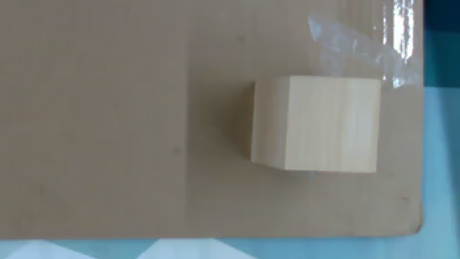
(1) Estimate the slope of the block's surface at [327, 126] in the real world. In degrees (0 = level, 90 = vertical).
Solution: 1 degree
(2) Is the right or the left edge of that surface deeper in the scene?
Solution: The right edge
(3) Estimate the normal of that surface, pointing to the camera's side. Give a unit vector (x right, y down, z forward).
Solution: x=0.31, y=0.01, z=-0.95
